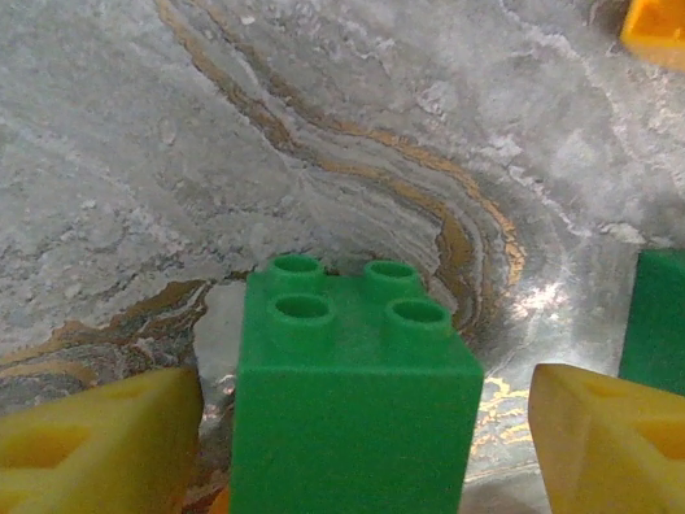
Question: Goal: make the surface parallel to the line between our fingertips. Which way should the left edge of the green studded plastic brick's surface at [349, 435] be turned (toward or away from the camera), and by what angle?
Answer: Turn it 7 deg away from the camera.

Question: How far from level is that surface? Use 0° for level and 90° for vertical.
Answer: 5 deg.

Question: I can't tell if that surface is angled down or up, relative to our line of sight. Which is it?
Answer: Down.

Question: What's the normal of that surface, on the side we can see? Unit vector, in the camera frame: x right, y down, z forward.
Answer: x=0.08, y=0.40, z=-0.91

